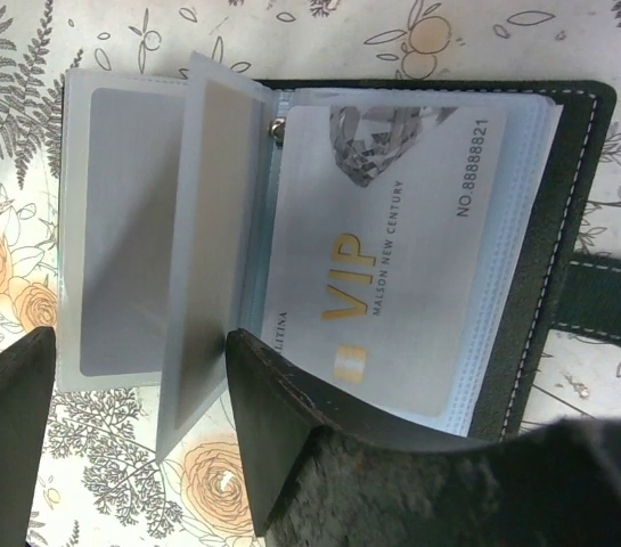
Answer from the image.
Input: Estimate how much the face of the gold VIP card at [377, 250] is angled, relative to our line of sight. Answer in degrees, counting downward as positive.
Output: 7
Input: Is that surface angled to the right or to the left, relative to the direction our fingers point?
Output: left
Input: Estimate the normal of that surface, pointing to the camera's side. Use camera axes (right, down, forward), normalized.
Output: [-0.13, 0.17, -0.98]
